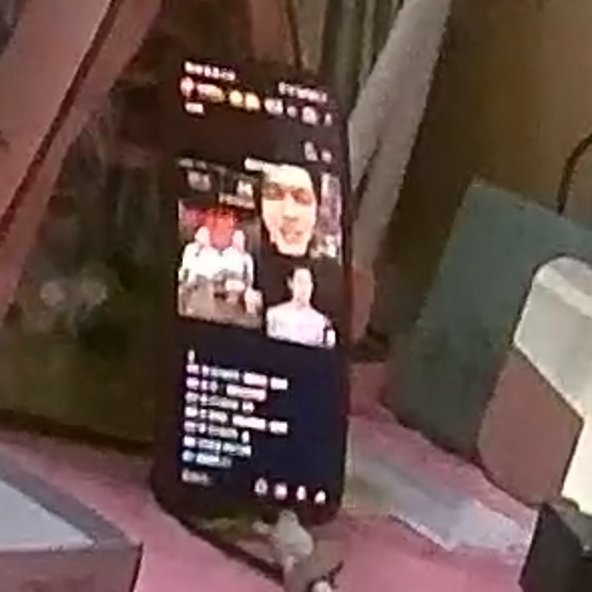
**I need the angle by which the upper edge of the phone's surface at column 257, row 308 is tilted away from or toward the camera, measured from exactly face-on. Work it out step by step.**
Normal (right, down, forward): x=0.45, y=-0.09, z=-0.89
Result: 5 deg away from the camera.

